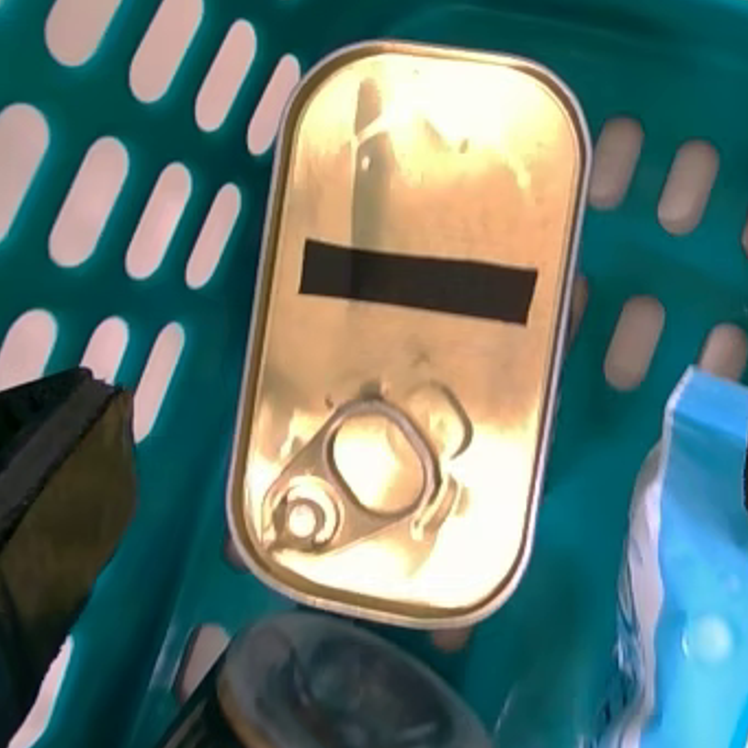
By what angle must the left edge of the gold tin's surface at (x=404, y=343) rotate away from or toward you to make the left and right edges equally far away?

Turn it 12° toward me

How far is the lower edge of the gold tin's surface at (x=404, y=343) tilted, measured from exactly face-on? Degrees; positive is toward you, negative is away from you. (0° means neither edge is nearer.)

-2

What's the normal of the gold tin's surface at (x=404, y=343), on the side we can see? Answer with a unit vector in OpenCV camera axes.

x=-0.24, y=0.07, z=-0.97

